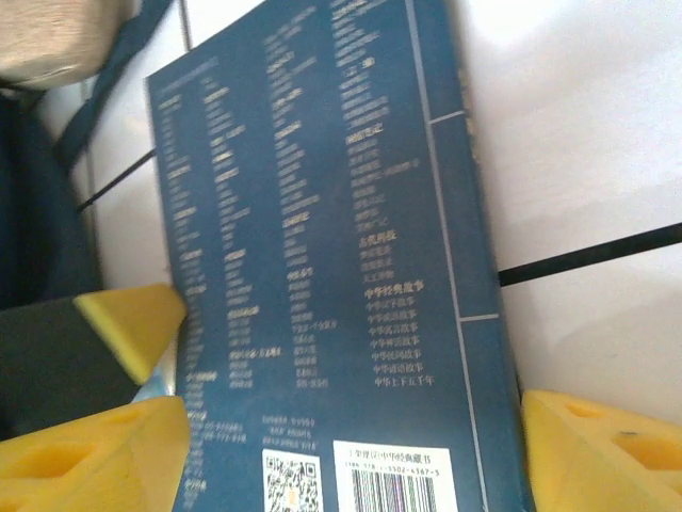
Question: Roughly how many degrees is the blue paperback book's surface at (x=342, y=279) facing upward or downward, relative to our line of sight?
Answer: 2 degrees up.

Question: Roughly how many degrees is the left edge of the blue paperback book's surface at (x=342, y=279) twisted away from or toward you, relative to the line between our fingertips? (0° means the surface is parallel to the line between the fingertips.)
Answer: 34 degrees away.

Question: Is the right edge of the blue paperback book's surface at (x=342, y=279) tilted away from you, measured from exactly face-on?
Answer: No.

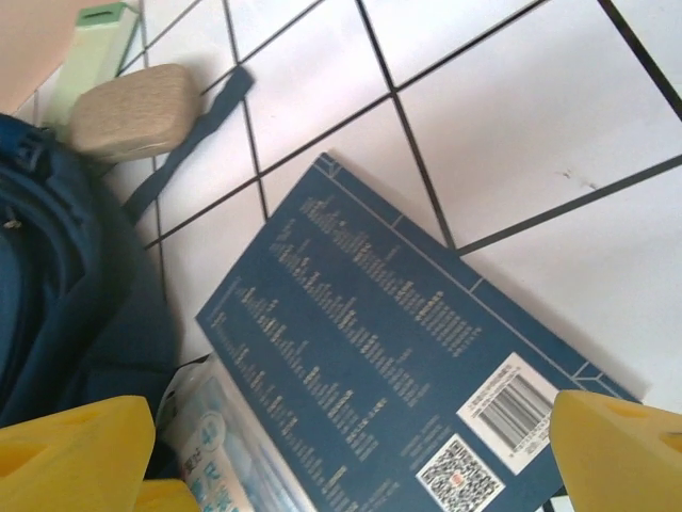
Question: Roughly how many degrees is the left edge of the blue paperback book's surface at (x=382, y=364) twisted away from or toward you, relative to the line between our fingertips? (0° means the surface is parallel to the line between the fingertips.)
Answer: 28 degrees away.

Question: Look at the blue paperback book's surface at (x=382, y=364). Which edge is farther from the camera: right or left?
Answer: Left.

